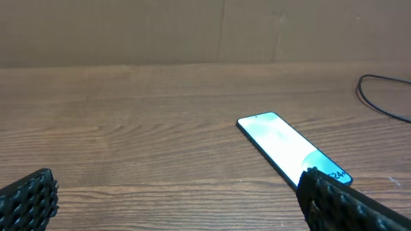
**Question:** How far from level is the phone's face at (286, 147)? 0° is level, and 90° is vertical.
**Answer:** 2°

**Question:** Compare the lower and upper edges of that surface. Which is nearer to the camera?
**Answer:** lower

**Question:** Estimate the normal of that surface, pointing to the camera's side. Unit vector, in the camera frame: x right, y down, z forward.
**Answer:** x=0.05, y=-0.81, z=-0.59

